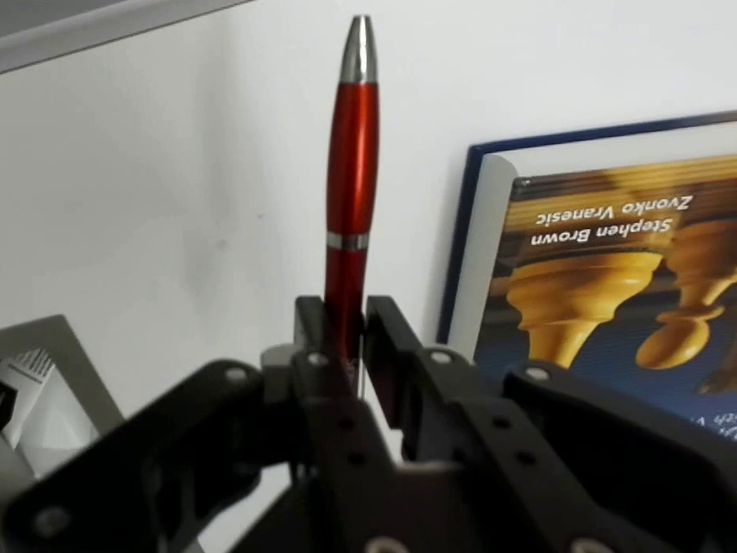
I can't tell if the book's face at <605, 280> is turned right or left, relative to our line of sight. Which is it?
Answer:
right
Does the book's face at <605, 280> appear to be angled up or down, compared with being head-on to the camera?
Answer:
down
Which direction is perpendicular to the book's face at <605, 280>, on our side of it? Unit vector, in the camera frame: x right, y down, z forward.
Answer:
x=0.27, y=0.60, z=-0.75
